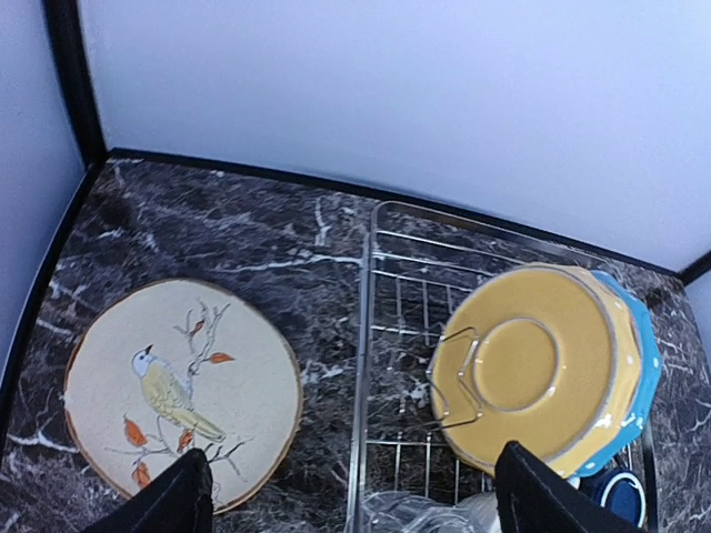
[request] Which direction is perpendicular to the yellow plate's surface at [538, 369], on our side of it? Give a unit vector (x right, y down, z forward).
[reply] (-0.72, -0.38, -0.58)
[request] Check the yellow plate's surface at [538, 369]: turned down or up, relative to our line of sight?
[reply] up
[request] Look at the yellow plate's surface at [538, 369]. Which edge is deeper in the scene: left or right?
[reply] left
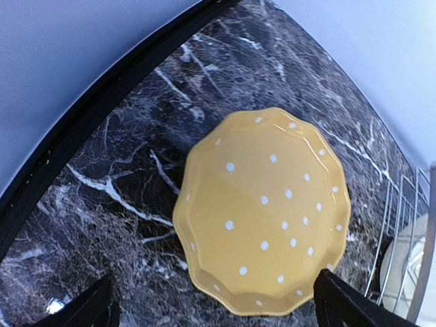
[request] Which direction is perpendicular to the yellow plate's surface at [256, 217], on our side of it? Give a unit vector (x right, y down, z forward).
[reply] (0.37, -0.17, -0.92)
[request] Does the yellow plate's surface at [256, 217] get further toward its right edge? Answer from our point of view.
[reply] yes
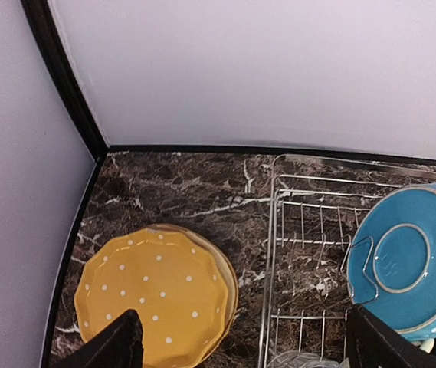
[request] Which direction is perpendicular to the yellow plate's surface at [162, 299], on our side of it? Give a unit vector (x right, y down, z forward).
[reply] (-0.02, -0.62, -0.78)
